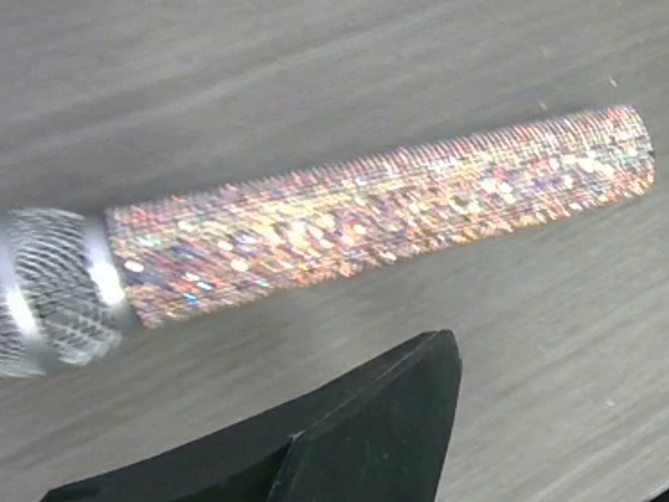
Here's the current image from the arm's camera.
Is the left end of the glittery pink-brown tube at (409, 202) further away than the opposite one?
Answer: nope
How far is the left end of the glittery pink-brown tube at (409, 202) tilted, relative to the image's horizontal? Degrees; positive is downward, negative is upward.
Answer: 14
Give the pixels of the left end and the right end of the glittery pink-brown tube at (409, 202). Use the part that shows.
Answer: (120, 276) and (650, 140)
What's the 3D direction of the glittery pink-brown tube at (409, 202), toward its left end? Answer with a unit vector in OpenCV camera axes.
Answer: x=-0.95, y=0.28, z=-0.09
